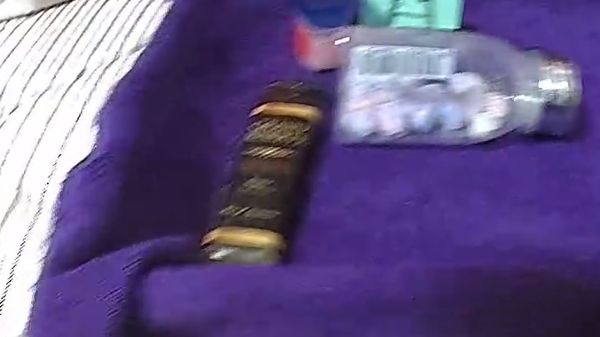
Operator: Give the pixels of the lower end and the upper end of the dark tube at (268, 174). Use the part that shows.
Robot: (241, 270) and (300, 79)
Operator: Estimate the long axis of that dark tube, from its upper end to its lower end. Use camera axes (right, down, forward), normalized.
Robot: x=-0.18, y=0.73, z=-0.66
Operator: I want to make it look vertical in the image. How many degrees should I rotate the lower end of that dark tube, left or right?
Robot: Turn it 17 degrees right
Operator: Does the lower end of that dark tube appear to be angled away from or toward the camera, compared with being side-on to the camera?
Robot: Toward
